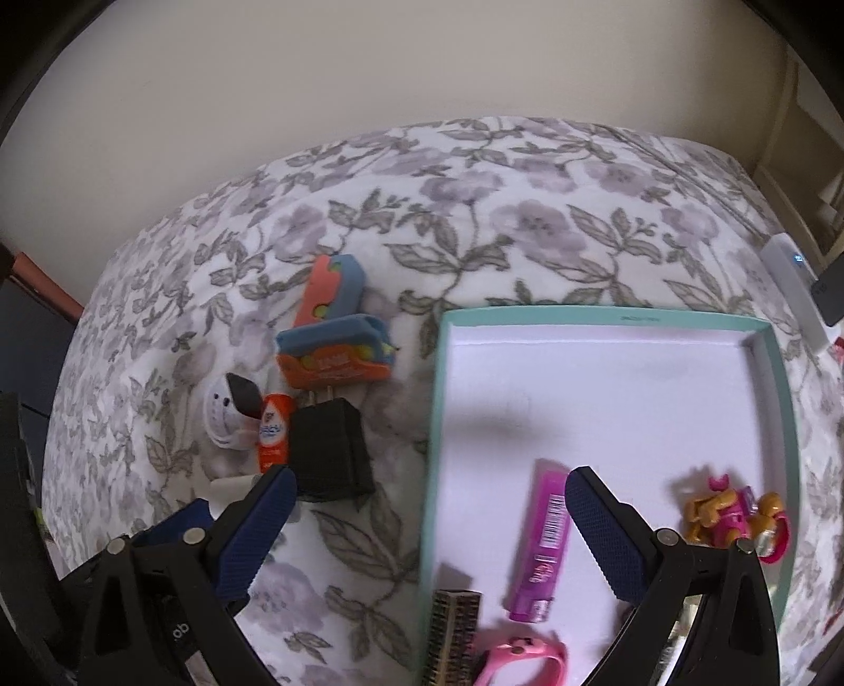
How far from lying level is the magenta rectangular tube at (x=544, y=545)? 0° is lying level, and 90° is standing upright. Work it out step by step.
Ends: upper (x=553, y=466); lower (x=529, y=623)
Axis, lower to upper (right, down, forward): x=0.17, y=-0.88, z=0.44
Up: x=-0.22, y=-0.44, z=-0.87
Result: 2°

